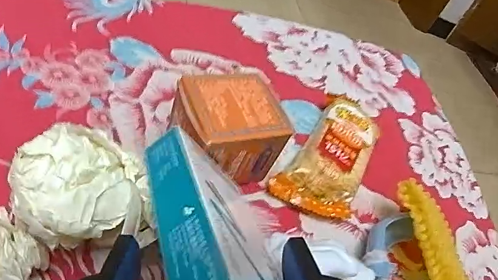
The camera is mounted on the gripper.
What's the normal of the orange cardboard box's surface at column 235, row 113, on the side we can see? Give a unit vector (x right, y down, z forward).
x=0.31, y=-0.58, z=-0.75
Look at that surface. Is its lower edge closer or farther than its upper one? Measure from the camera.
closer
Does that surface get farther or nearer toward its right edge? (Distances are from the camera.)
farther
